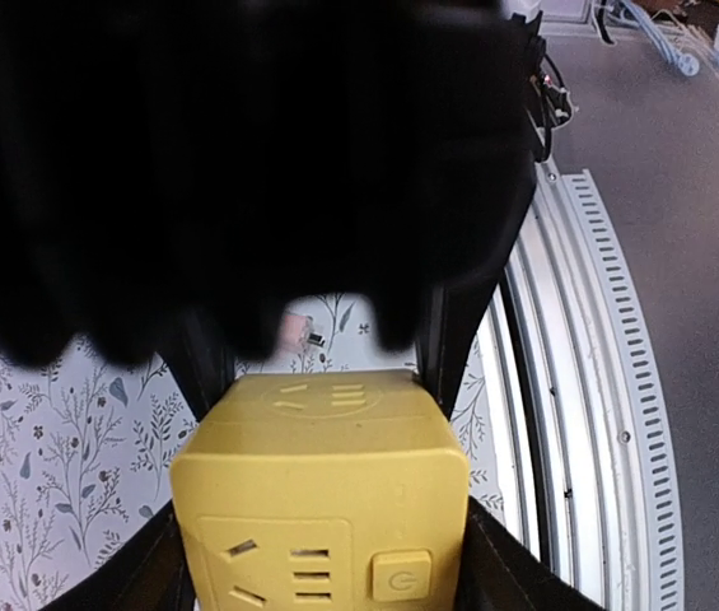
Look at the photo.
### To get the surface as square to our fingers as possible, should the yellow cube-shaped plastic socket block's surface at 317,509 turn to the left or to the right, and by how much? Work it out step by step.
Normal (right, down, forward): [0.03, 0.08, -1.00]
Fingers: [-0.07, -0.43, 0.90]
Result: Turn it 3° to the right.

